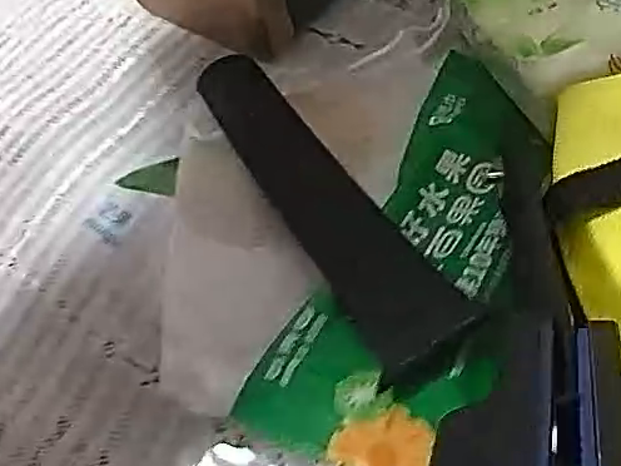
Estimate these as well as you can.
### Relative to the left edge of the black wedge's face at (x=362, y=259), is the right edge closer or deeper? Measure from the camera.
Closer

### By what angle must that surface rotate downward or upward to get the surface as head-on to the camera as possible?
Turn it down by 38 degrees

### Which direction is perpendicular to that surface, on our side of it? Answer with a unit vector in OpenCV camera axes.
(-0.38, -0.61, -0.70)

